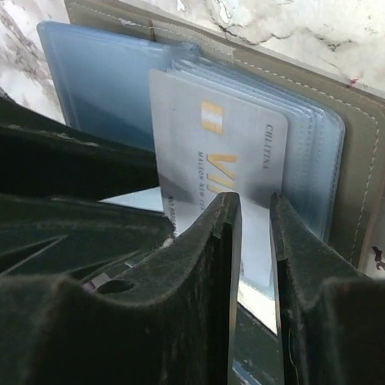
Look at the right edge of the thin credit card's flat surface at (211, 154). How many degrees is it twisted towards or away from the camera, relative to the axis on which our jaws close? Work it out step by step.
Normal (right, down, forward): (-0.63, 0.52, -0.58)
Line between the fingertips: (0.98, 0.00, -0.18)
Result: 31° towards.
